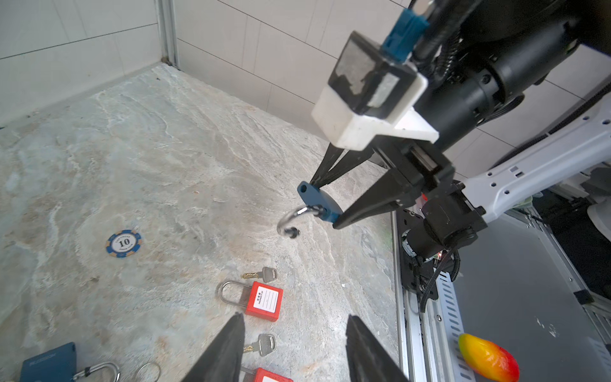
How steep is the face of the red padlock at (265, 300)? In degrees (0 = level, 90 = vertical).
1 deg
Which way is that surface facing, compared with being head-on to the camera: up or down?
up
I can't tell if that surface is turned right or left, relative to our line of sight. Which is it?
right
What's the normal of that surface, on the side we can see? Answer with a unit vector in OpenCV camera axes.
[0.33, -0.64, -0.69]
